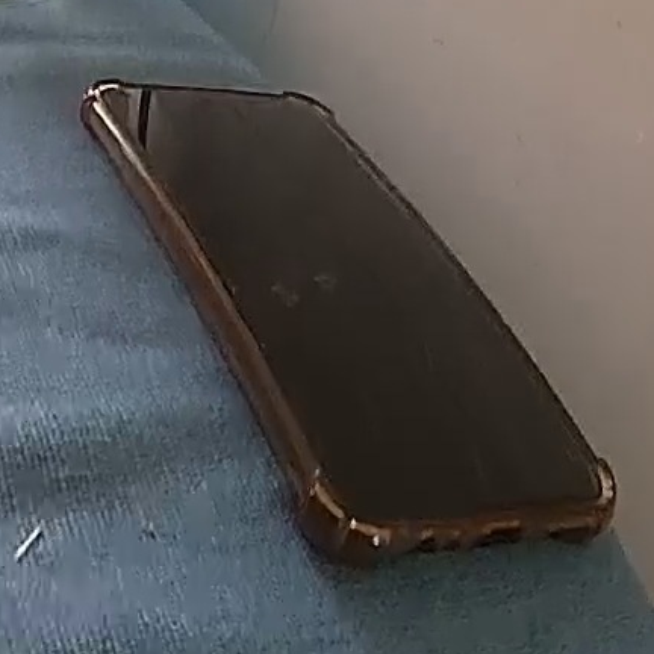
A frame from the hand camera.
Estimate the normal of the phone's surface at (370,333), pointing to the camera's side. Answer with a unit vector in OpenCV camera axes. [0.33, -0.75, -0.57]
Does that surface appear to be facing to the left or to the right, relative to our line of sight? Right.
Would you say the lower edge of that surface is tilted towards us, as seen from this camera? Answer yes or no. Yes.
